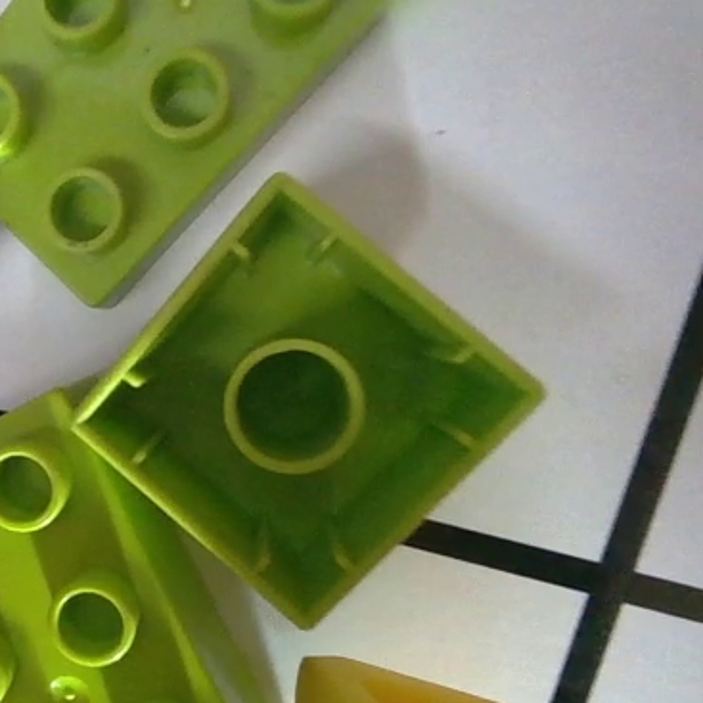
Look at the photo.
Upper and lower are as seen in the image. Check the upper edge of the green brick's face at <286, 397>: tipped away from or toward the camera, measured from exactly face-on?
toward the camera

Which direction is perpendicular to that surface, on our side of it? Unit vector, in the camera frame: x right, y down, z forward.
x=0.12, y=0.14, z=-0.98

